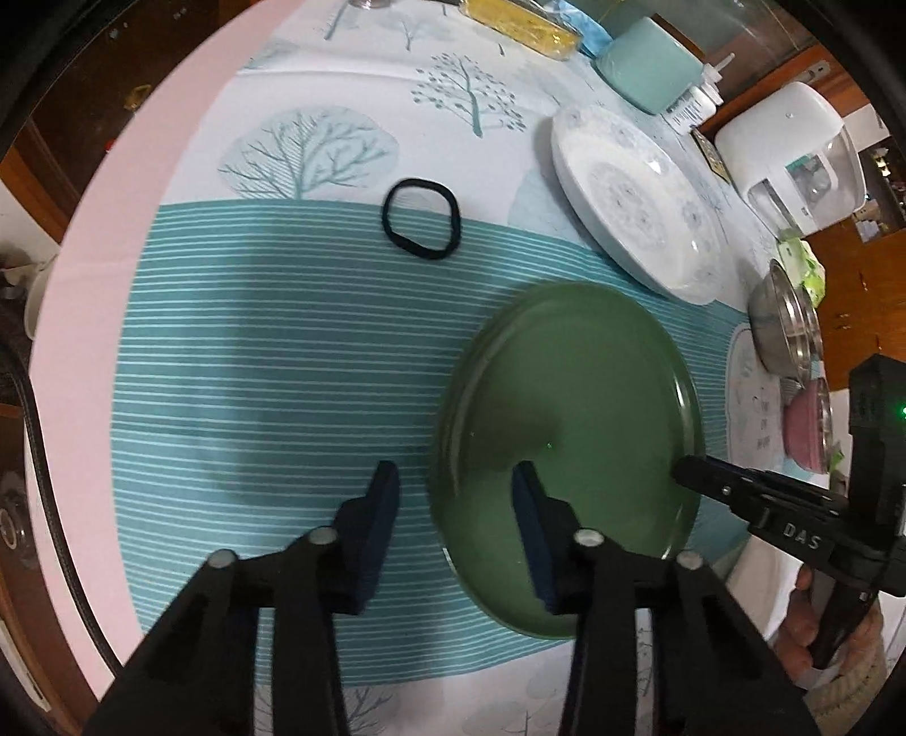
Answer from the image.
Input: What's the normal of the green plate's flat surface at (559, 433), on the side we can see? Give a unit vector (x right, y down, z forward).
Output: [0.32, -0.17, -0.93]
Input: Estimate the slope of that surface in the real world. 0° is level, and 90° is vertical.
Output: 2 degrees
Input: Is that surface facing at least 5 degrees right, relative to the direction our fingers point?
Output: yes
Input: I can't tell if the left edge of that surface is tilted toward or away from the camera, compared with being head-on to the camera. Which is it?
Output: toward
